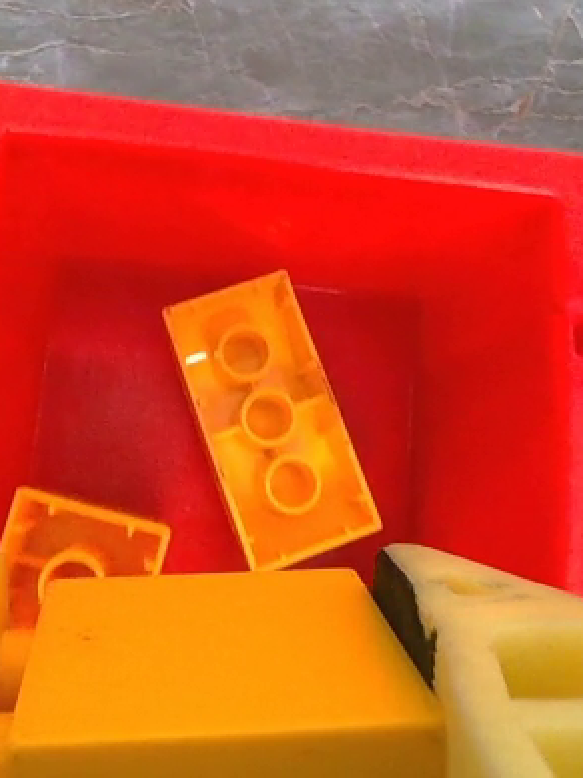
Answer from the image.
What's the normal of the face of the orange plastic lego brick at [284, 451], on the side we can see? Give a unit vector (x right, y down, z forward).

(0.18, -0.12, -0.98)

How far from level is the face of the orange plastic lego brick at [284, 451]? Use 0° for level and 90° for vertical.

1°

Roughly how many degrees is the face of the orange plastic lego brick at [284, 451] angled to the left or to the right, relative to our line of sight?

10° to the right

